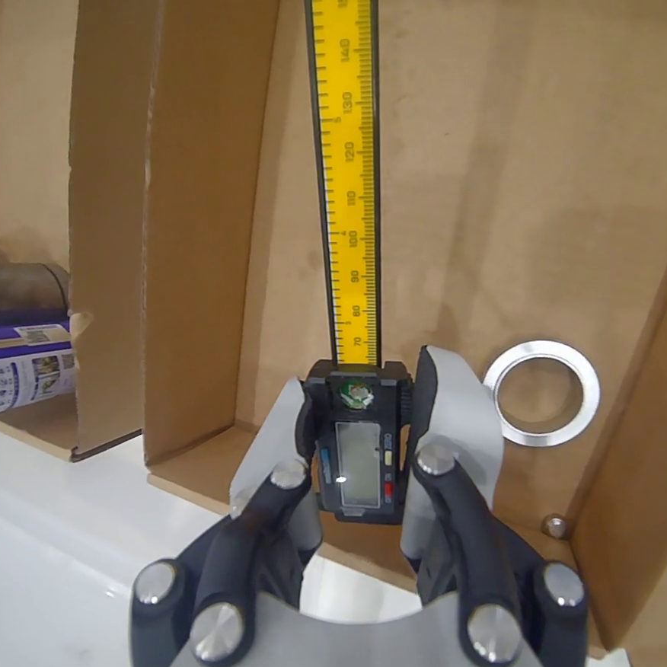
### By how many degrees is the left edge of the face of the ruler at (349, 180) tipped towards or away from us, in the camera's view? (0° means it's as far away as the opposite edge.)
5° away

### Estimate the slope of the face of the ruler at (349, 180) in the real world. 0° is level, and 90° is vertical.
19°

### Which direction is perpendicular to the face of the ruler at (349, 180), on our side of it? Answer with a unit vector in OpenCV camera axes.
(-0.12, 0.33, -0.94)

